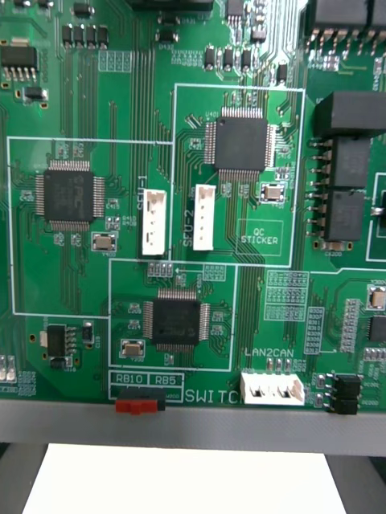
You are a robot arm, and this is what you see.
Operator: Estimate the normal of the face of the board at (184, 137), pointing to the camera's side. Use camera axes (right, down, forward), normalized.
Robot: (0.01, 0.13, -0.99)
